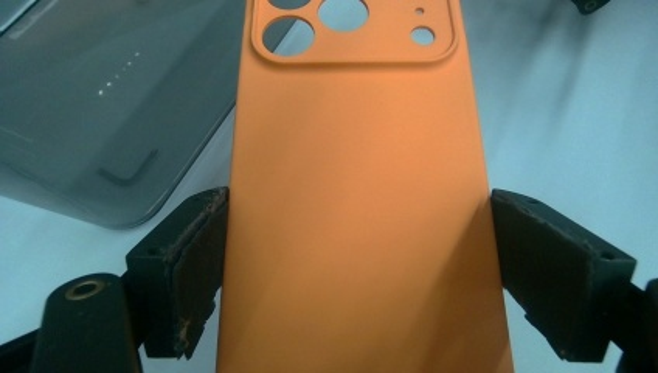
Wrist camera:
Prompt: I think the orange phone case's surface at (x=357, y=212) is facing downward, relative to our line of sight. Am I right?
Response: nope

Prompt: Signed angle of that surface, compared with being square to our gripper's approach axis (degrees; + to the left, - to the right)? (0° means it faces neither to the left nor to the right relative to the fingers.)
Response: 0

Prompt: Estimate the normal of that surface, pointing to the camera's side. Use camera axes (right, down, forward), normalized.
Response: [0.00, -0.27, -0.96]

